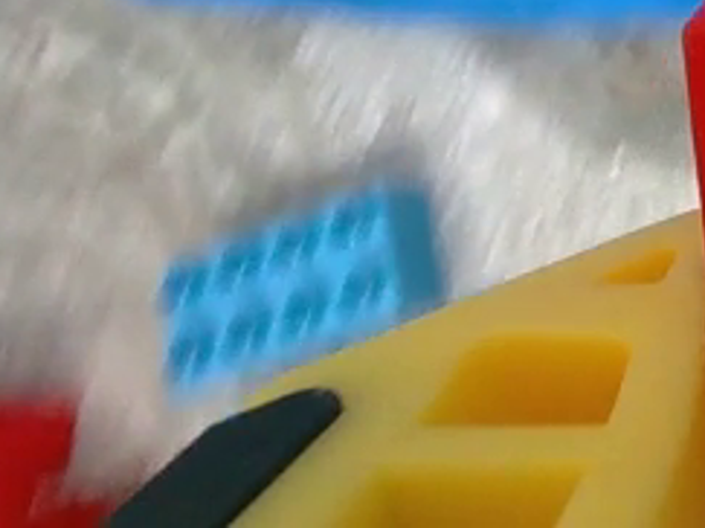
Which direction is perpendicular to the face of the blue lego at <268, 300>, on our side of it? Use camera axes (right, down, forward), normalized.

[-0.62, 0.01, -0.78]

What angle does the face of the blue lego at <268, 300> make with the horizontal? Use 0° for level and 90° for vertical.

2 deg

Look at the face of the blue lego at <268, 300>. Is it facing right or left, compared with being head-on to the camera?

left

